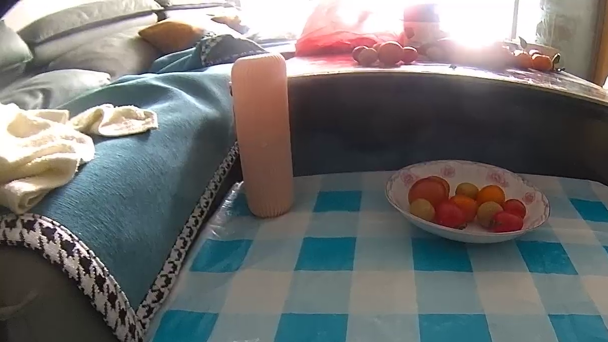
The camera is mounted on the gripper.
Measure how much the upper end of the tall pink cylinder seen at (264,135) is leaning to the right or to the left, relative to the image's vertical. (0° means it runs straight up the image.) to the left by 4°
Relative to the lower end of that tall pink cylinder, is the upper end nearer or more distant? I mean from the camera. nearer
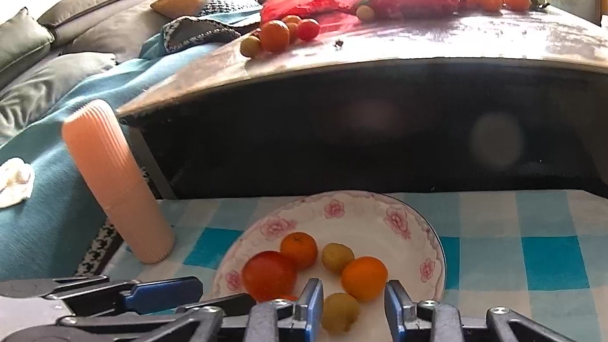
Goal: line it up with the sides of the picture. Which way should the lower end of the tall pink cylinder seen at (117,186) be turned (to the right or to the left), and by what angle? turn it to the left by 29°
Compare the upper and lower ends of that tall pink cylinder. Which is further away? the lower end
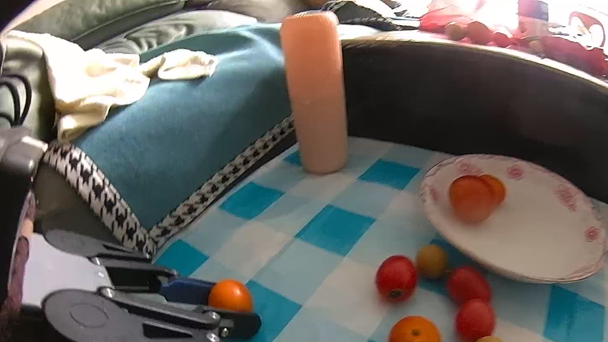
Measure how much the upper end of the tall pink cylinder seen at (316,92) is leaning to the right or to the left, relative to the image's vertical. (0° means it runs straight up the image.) to the left by 7°
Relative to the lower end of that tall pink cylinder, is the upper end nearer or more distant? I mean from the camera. nearer
